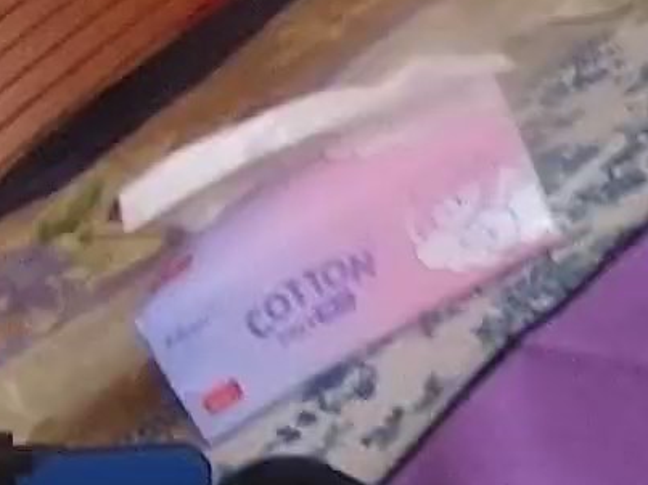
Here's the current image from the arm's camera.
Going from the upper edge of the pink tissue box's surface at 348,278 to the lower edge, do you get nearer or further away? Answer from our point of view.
further away
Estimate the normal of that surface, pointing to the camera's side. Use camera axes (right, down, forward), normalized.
x=-0.02, y=0.36, z=-0.93
